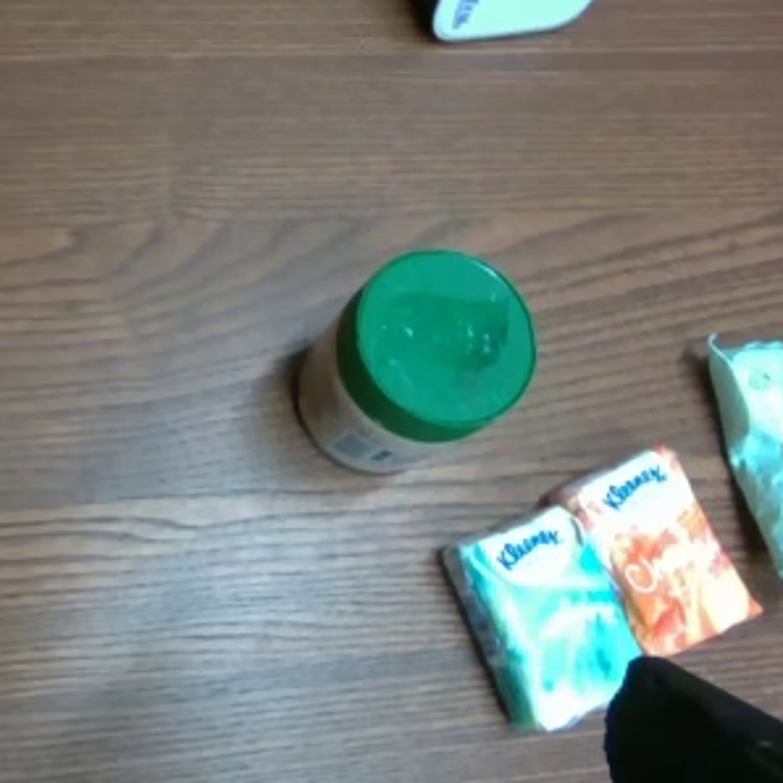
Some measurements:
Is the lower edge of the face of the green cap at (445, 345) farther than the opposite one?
No

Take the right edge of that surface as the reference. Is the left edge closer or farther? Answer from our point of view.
Closer

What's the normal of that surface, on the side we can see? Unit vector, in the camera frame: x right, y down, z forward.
(0.34, -0.26, -0.90)

